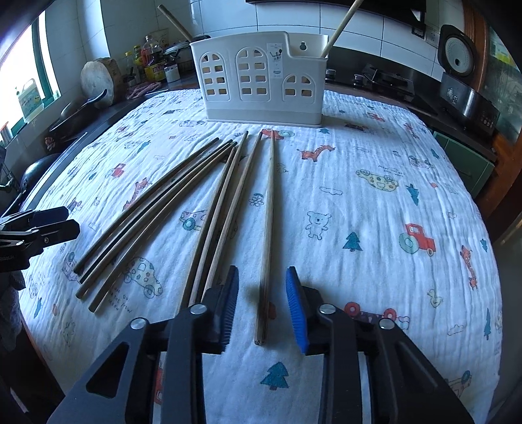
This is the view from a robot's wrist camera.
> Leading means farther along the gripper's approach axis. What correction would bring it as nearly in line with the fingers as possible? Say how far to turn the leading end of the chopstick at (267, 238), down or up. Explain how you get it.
Ends: upper (273, 130); lower (260, 345)
Axis, lower to upper (right, down, forward): [0.07, -0.78, 0.63]
Fingers: [-0.01, -0.21, 0.98]
Result: turn it 39° down
